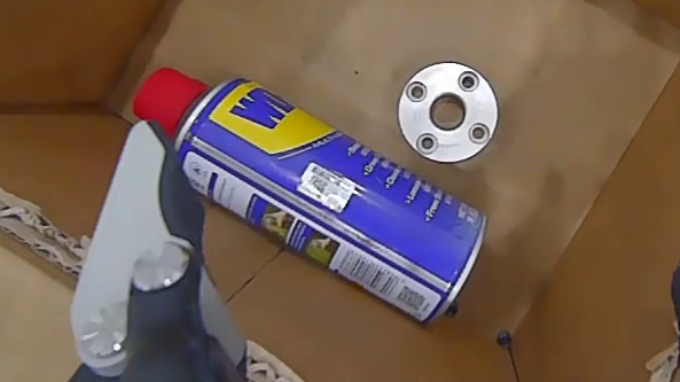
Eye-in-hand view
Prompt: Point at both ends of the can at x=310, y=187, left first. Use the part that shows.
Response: x=141, y=86 and x=467, y=279

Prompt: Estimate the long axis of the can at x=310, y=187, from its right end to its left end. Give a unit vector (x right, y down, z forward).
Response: (-0.85, -0.52, 0.08)

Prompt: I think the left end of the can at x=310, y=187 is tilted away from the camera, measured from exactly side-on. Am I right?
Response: Yes

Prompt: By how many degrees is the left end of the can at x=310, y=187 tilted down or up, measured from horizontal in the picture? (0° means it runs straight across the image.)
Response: 31° up

